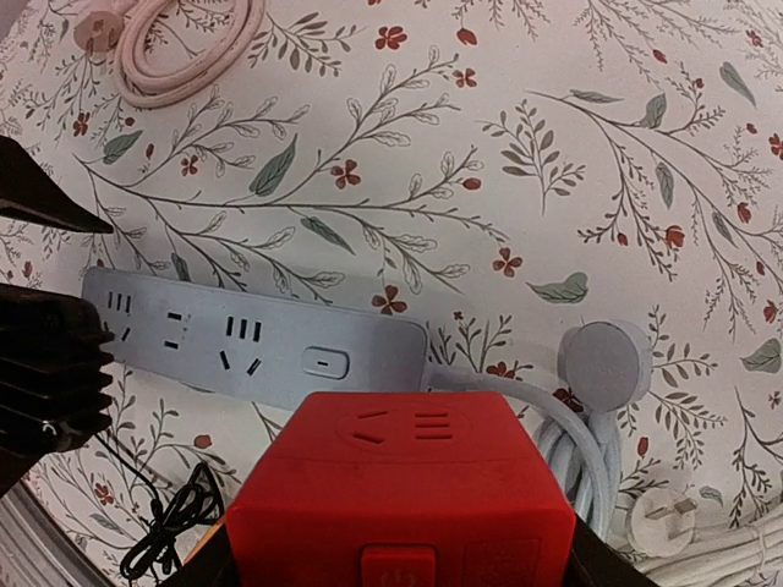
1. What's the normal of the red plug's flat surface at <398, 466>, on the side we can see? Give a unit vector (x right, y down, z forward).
(-0.01, -0.99, -0.11)
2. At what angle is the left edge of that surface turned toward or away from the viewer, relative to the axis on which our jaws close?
Toward by 1°
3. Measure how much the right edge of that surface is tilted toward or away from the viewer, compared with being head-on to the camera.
0°
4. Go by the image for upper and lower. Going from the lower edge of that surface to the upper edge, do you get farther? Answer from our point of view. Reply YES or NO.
YES
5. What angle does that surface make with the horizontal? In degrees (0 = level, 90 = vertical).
81°
